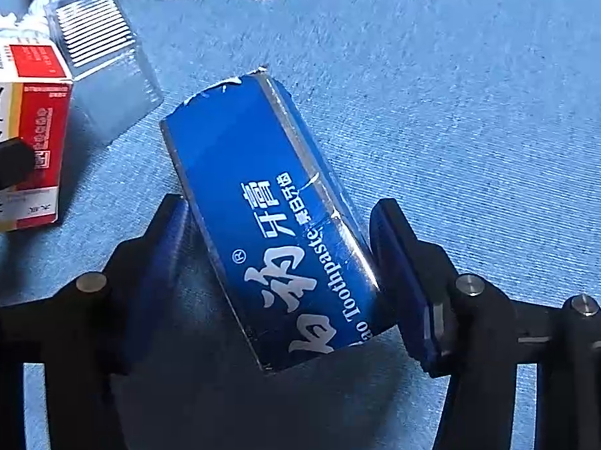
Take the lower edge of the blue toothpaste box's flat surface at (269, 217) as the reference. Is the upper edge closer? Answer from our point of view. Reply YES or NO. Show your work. Normal (right, down, forward): (-0.12, -0.22, -0.97)
Result: NO
